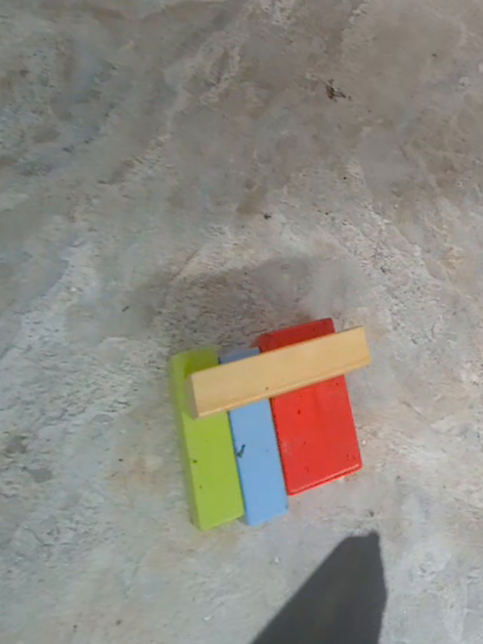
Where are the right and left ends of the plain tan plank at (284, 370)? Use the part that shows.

(368, 344) and (190, 399)

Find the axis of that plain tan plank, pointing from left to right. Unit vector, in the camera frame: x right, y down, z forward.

x=0.96, y=-0.21, z=0.16

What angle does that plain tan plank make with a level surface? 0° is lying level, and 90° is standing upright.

1 degree.

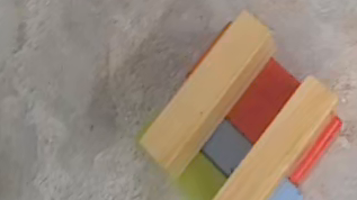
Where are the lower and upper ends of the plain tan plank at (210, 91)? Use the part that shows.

(157, 164) and (261, 22)

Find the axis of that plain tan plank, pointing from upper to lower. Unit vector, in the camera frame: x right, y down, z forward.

x=-0.63, y=0.78, z=-0.01

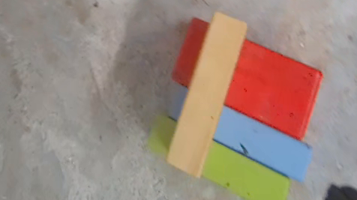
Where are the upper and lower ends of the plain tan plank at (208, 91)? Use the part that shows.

(231, 16) and (183, 171)

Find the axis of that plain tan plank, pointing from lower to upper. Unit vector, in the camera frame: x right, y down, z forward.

x=0.35, y=-0.93, z=-0.06

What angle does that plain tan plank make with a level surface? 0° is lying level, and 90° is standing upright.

0 degrees.

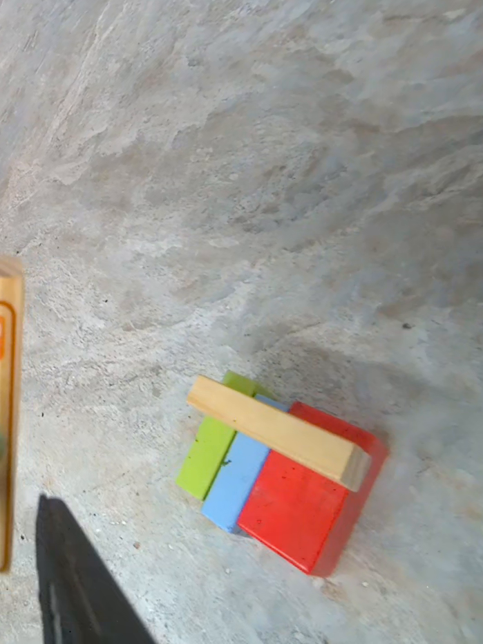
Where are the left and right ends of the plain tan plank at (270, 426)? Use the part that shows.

(192, 386) and (365, 475)

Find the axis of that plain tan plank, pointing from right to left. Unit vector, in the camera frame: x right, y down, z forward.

x=-0.86, y=-0.30, z=0.40

